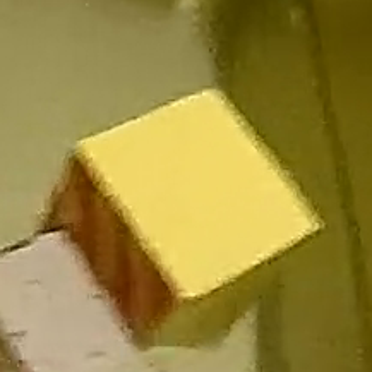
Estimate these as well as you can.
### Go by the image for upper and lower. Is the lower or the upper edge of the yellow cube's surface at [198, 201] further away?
the upper edge

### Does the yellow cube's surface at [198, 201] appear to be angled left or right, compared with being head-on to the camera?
right

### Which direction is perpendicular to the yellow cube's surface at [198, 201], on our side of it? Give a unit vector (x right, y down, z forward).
[0.34, -0.52, -0.79]

